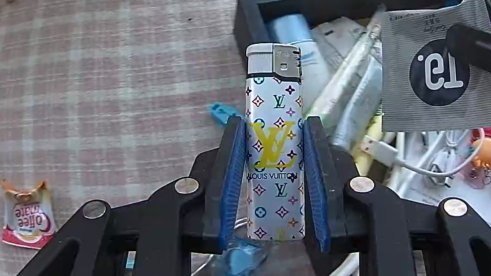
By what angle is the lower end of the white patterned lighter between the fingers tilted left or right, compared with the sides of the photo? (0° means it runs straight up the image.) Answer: left by 2°
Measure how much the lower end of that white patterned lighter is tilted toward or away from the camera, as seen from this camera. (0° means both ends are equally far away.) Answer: away from the camera by 2°
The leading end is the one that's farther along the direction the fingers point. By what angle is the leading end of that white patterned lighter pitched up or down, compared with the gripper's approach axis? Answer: up by 59°
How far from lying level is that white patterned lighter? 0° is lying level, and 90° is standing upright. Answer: 13°
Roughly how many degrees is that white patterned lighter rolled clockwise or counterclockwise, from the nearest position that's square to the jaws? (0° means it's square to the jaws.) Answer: clockwise by 2°
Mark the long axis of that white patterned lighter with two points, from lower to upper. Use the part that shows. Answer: <271, 241> and <277, 43>
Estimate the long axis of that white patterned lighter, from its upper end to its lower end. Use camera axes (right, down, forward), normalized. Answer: x=-0.04, y=1.00, z=0.03
